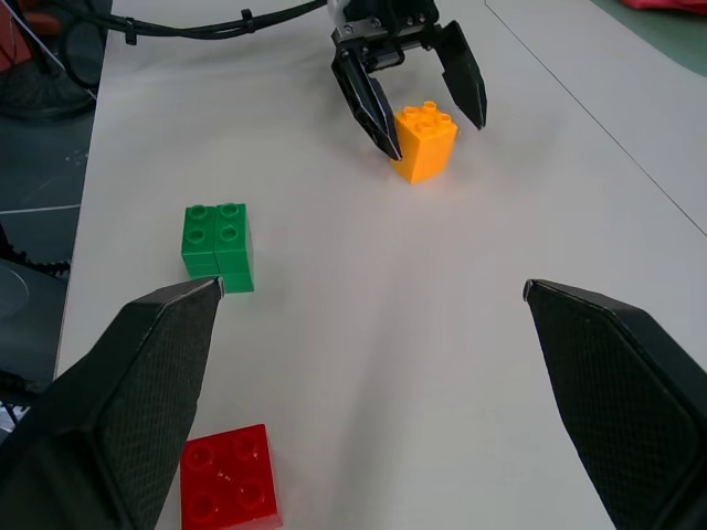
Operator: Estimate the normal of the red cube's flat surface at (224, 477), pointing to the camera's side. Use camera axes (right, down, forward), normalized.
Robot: (0.08, -0.61, -0.79)
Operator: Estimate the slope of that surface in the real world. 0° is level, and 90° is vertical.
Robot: 0 degrees.
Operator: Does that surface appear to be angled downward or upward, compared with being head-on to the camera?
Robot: Up.
